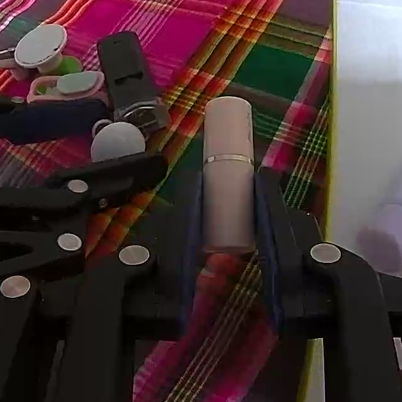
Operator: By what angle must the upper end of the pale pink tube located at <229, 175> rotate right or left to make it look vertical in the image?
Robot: turn it right by 1 degree
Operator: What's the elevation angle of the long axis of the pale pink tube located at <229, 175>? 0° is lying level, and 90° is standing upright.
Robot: 8 degrees
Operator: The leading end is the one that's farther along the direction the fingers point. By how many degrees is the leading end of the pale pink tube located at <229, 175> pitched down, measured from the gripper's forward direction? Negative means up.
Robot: -40
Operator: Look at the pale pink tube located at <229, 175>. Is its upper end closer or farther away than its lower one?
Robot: farther away
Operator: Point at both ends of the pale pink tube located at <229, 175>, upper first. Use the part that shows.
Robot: <228, 96> and <230, 254>
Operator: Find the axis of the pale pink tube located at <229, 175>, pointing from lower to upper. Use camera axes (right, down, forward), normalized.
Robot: (0.02, -0.95, 0.30)
